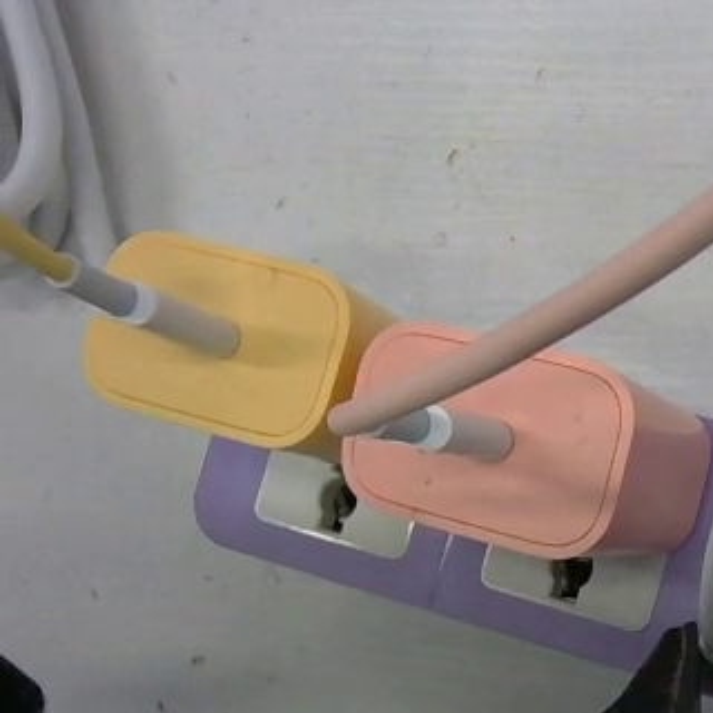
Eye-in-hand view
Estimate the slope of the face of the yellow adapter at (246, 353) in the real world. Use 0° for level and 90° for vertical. 1°
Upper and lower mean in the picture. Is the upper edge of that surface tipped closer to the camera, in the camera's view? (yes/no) No
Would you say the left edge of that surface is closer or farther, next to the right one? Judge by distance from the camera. Farther
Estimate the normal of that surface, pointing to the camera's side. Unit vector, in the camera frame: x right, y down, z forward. [-0.52, -0.19, -0.83]
